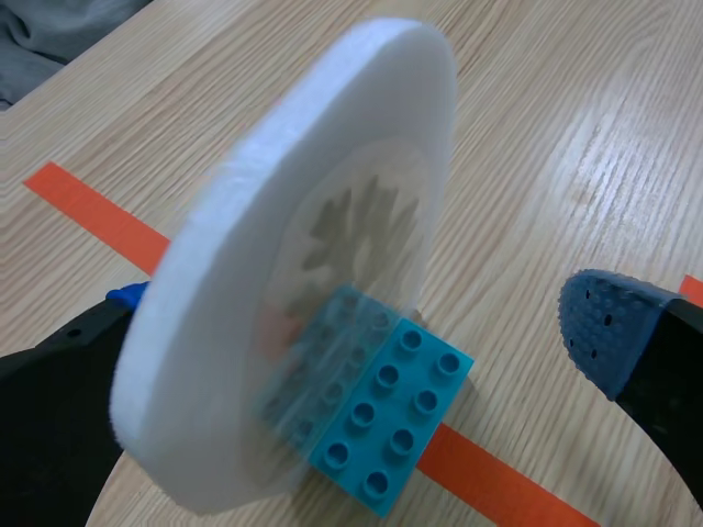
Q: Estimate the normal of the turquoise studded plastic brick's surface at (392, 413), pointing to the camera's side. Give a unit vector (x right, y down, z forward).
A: [0.06, -0.40, -0.92]
